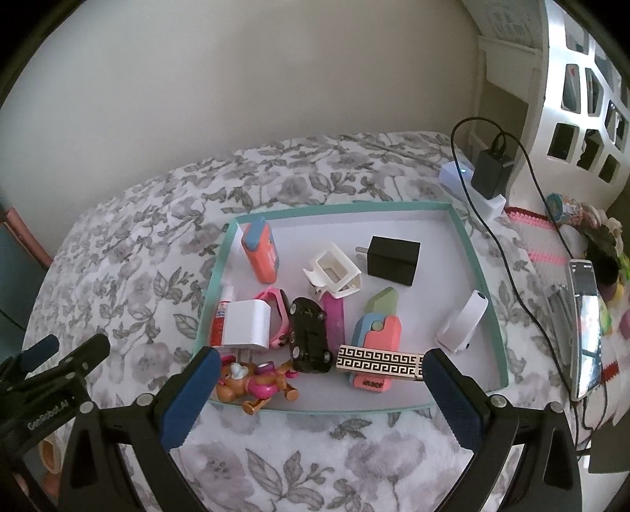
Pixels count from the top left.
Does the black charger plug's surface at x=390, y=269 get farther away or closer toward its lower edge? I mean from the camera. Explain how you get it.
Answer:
Normal (right, down, forward): x=-0.43, y=0.70, z=-0.57
Result: farther away
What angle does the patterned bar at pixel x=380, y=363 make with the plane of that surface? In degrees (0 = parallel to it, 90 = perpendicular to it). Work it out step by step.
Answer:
Ends: right x=424, y=369; left x=337, y=356
Axis, left to right (right, down, forward): x=0.97, y=0.15, z=-0.17
Other normal: x=-0.43, y=0.70, z=-0.57
Result: 13°
